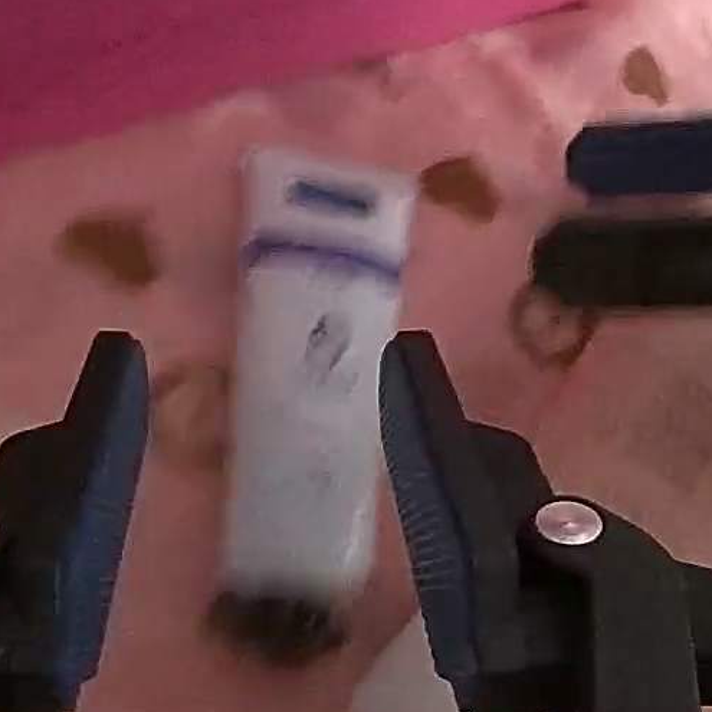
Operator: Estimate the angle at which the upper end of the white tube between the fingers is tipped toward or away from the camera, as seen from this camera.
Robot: Away from the camera by 19 degrees
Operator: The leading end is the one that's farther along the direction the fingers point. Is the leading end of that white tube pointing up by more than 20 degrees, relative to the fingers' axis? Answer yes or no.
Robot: Yes
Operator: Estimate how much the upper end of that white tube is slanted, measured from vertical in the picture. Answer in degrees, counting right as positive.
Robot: 2
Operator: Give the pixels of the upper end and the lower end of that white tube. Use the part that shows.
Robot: [312, 150] and [295, 664]
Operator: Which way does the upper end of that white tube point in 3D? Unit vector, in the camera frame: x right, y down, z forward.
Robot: (0.00, -0.93, 0.36)
